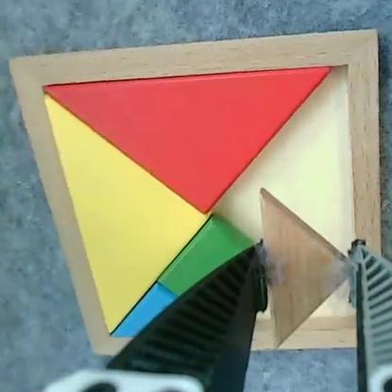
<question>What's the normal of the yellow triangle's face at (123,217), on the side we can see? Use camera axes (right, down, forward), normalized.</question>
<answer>x=-0.31, y=0.44, z=-0.84</answer>
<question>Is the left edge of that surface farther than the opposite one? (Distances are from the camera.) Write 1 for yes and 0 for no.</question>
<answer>1</answer>
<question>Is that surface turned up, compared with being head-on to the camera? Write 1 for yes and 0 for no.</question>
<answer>0</answer>
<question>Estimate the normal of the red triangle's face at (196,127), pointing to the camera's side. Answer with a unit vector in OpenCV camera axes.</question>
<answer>x=-0.30, y=0.42, z=-0.86</answer>
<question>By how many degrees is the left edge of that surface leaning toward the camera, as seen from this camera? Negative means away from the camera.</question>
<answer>-19</answer>
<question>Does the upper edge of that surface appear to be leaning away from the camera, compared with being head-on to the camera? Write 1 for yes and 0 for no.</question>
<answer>0</answer>
